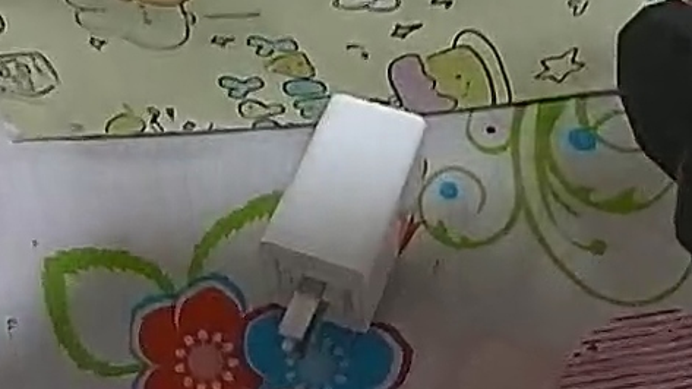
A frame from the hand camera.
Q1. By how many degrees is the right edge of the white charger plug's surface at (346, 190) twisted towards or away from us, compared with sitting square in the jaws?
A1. towards by 1 degree

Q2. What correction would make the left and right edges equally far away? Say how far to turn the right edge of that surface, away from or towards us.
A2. turn it towards us by 1 degree

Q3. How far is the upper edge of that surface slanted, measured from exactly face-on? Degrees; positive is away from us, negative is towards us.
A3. 28

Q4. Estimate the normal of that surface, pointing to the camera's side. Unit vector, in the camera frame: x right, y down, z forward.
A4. [0.02, -0.47, -0.88]

